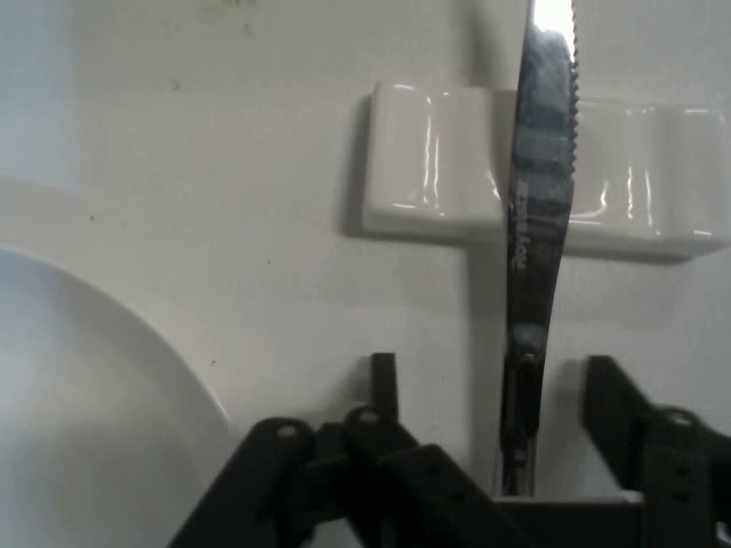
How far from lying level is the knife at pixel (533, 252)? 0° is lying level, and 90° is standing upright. 12 deg
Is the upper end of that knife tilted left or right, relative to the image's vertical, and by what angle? Right by 5 deg
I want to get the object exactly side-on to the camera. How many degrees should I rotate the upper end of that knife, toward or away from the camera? Turn it away from the camera by 3 deg
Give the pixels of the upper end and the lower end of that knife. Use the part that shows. (556, 0) and (513, 495)
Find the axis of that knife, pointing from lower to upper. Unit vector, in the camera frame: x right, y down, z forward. (0.06, -0.99, -0.10)
